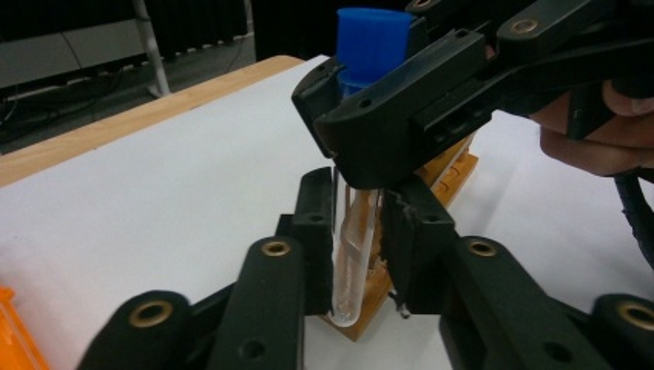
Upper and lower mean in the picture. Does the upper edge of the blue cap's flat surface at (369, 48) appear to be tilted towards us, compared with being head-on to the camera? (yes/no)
yes
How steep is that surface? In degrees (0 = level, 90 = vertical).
90 deg
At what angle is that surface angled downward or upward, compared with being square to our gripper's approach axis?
22 deg downward
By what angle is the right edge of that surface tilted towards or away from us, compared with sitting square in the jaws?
11 deg towards us
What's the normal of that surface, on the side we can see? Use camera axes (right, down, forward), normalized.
(-0.20, 0.63, -0.76)
